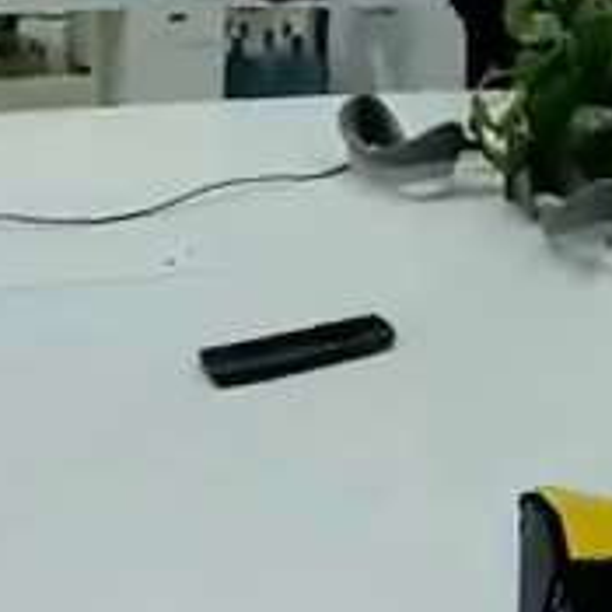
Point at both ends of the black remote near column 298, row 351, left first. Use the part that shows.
column 204, row 371 and column 392, row 328
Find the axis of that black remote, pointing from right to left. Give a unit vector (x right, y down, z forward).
[-0.89, 0.18, -0.41]
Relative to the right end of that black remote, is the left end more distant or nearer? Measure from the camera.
nearer
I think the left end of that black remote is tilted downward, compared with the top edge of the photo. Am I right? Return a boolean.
true
